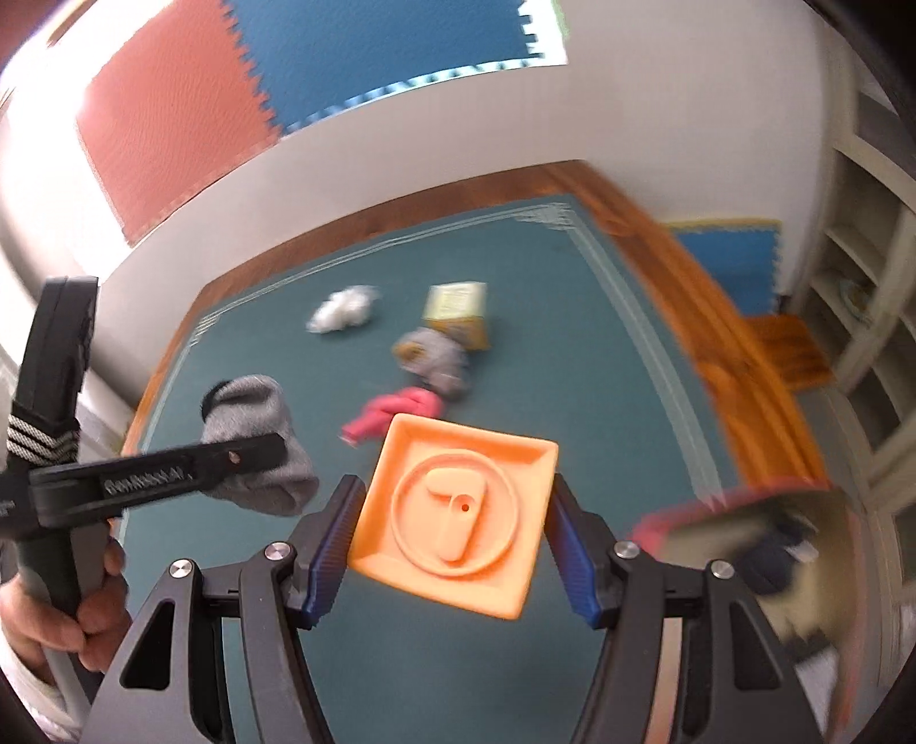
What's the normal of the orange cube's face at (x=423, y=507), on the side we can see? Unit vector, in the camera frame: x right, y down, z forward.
[-0.14, -0.51, -0.85]

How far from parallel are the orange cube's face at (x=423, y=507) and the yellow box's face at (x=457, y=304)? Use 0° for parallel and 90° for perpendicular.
10°.

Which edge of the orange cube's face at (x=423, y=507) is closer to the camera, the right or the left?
The right edge.

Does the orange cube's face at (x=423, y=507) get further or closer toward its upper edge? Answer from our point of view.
Further.

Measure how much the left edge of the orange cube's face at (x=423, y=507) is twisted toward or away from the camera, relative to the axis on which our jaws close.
9° away from the camera.

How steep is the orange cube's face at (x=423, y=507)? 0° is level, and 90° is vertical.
10°.

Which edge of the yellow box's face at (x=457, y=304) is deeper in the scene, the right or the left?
The left edge.

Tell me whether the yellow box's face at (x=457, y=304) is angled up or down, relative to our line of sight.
Up.

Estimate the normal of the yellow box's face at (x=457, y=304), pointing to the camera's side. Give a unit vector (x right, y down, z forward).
[-0.27, -0.59, -0.76]

